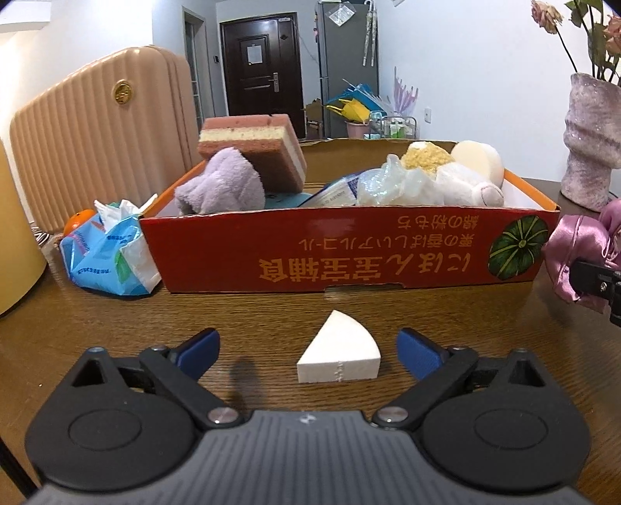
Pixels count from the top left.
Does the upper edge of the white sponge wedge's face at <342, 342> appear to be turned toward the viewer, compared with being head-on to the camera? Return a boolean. false
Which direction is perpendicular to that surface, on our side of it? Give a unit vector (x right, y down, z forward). (-0.06, -0.83, -0.56)
